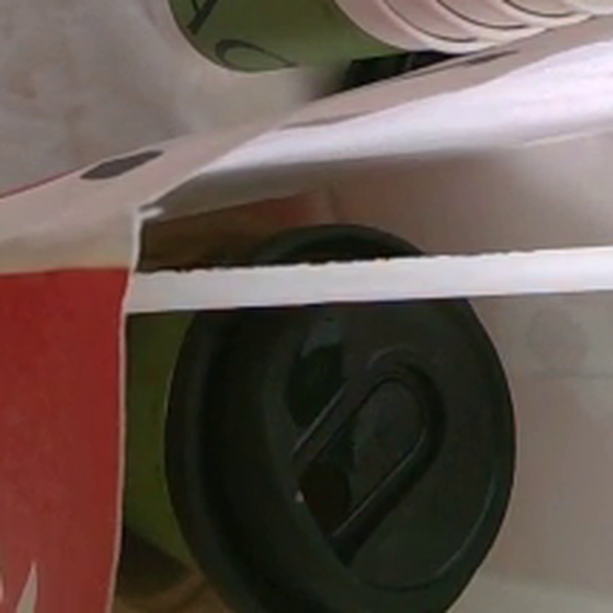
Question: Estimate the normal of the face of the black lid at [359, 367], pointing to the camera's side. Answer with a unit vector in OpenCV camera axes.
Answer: (0.61, -0.05, -0.79)

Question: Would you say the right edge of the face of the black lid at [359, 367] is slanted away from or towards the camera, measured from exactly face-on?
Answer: Away from the camera.

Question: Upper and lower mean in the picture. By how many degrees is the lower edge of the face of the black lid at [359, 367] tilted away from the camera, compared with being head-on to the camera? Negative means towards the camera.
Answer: -1

